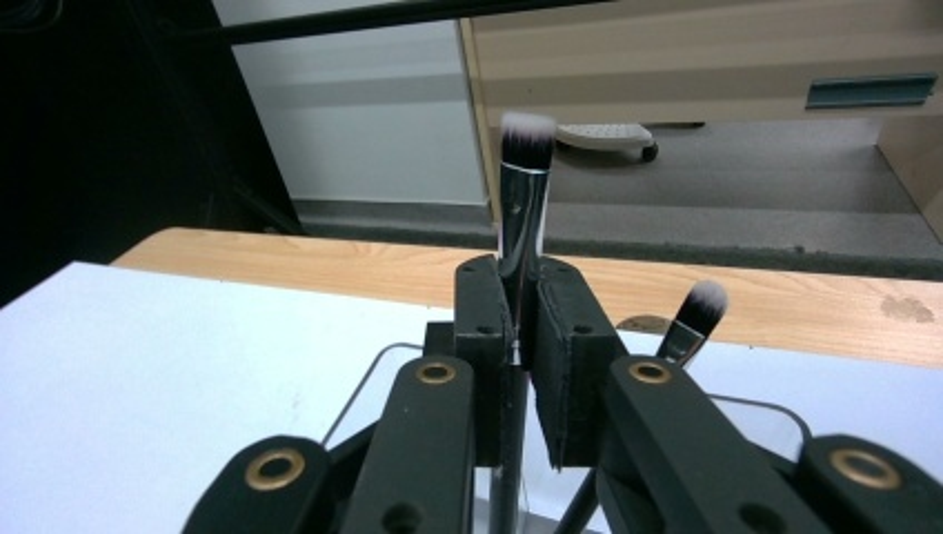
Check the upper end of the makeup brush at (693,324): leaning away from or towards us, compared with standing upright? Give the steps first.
Ends: upper (718,284); lower (668,362)
Axis, lower to upper (right, down, forward): x=0.33, y=-0.85, z=-0.41
Up: x=-0.16, y=-0.80, z=-0.58
Result: away
